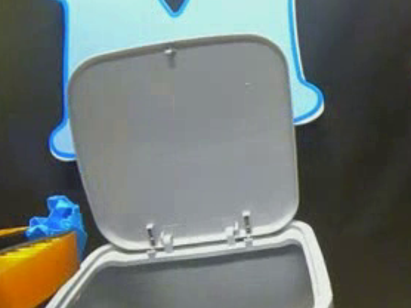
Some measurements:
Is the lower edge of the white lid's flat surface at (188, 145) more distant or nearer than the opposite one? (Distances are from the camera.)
More distant.

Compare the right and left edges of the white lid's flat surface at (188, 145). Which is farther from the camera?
Left.

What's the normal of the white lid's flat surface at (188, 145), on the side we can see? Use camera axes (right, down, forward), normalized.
(-0.13, 0.22, -0.97)

